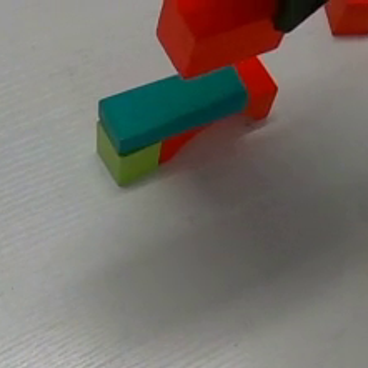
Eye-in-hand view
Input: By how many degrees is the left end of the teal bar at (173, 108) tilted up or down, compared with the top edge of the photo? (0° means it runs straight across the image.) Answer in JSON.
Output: {"direction": "down", "degrees": 15}
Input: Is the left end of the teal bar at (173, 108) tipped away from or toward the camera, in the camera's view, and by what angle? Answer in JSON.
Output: {"direction": "toward", "degrees": 18}
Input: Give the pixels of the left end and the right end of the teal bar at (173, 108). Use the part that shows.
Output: (102, 127) and (246, 88)
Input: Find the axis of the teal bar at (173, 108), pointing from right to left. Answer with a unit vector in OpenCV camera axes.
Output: [-0.92, 0.27, -0.30]
